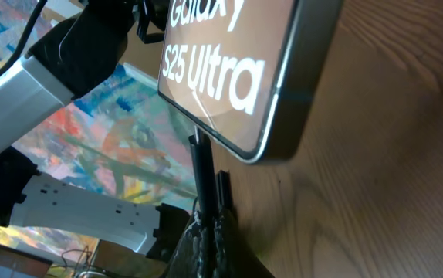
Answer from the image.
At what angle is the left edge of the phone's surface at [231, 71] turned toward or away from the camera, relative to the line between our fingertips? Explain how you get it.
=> Normal (right, down, forward): (-0.87, -0.09, -0.49)
Line between the fingertips: (1.00, 0.01, 0.06)
Result: 63° away.
